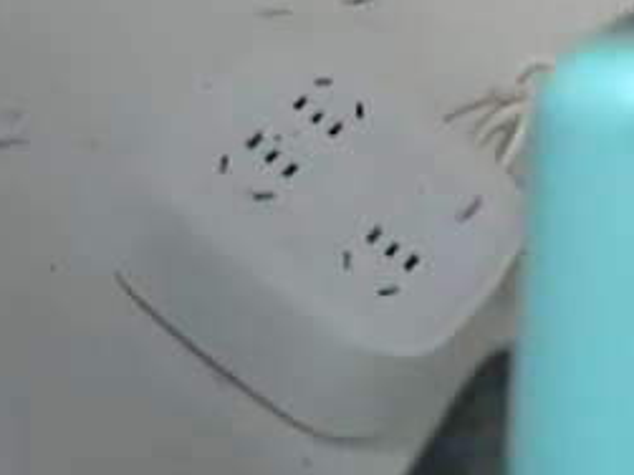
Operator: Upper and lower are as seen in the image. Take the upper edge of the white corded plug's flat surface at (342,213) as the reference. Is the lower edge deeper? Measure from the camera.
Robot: no
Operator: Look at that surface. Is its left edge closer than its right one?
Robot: yes
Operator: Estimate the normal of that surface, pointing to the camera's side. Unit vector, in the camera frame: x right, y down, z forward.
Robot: x=0.41, y=-0.69, z=-0.59
